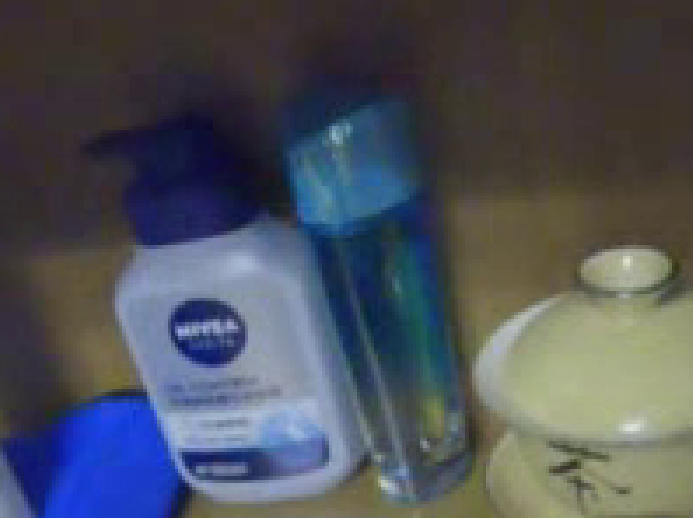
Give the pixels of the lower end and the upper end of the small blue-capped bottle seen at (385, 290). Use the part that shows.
(436, 497) and (337, 84)

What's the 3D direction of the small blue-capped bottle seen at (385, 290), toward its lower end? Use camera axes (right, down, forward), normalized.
(0.21, 0.91, 0.36)

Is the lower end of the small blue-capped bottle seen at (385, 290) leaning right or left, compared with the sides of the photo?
right

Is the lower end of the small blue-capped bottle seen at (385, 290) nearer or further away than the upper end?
further away

